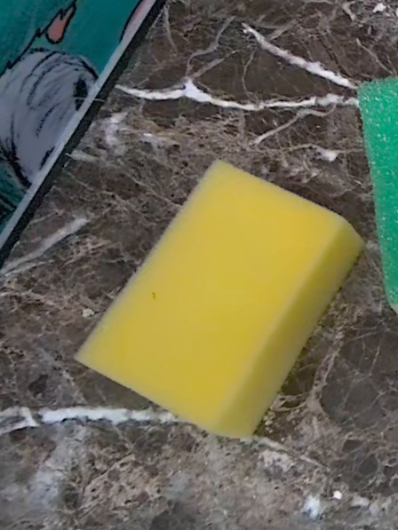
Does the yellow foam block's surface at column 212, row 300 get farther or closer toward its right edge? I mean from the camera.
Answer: closer
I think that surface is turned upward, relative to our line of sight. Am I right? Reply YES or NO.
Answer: YES
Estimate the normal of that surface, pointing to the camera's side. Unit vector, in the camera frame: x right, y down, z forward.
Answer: x=-0.48, y=-0.35, z=-0.80
